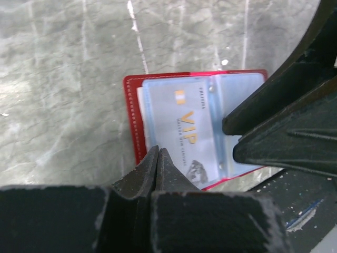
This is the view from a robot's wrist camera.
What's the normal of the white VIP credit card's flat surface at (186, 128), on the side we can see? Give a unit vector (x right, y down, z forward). [0.46, -0.01, -0.89]
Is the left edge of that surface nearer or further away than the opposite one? Nearer
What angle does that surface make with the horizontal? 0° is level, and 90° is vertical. 1 degree
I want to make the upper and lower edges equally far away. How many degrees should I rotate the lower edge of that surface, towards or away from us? 0 degrees
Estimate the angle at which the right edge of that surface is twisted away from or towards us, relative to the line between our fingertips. 27 degrees away
